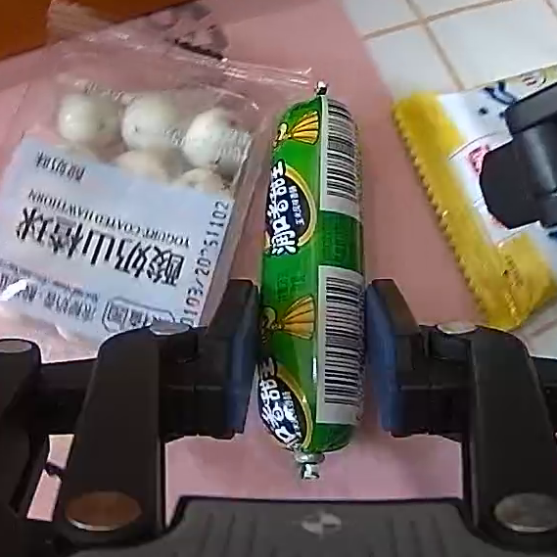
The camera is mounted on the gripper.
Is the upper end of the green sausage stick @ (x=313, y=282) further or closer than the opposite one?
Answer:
Further
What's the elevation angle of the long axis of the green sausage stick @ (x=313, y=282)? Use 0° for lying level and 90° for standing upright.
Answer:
0 degrees
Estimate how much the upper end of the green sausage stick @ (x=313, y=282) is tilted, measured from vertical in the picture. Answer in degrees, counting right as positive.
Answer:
2
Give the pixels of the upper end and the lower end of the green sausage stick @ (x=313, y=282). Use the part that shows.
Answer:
(x=320, y=84) and (x=306, y=478)
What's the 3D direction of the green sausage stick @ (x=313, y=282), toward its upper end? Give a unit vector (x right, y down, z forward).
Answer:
x=0.05, y=-0.94, z=0.34
